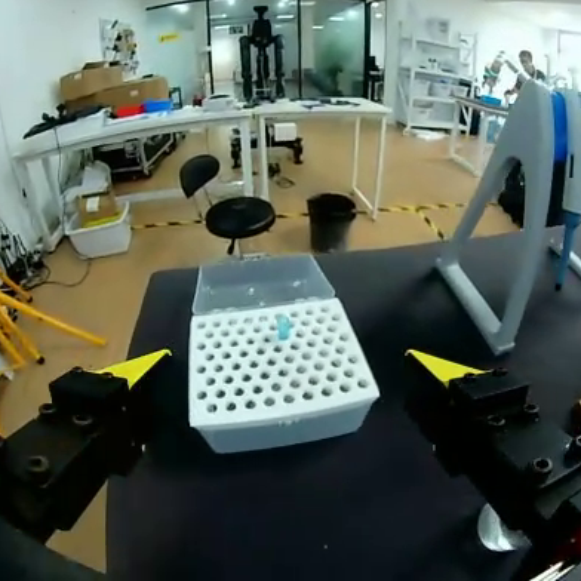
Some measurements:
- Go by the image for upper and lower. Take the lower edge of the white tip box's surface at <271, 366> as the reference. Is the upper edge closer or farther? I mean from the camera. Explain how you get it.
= Normal (right, down, forward): (0.02, -0.74, -0.67)
Result: Farther.
